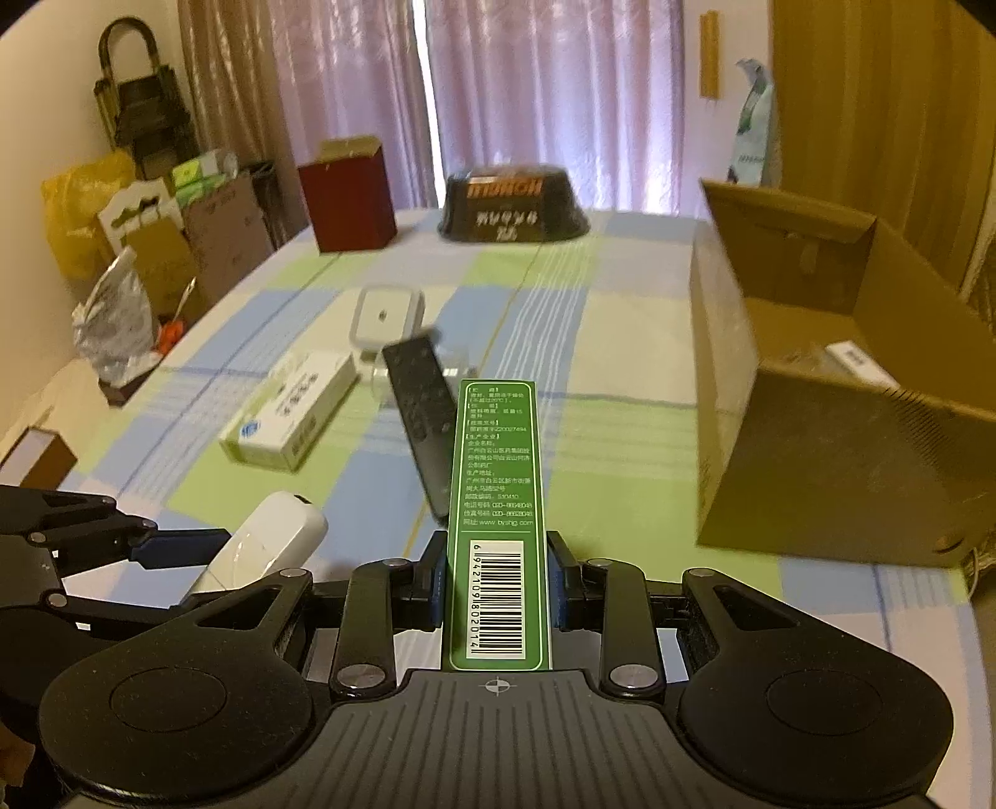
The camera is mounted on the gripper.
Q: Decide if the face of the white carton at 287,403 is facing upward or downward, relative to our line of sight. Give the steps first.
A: Normal (right, down, forward): (-0.06, -0.76, -0.65)
Result: Upward.
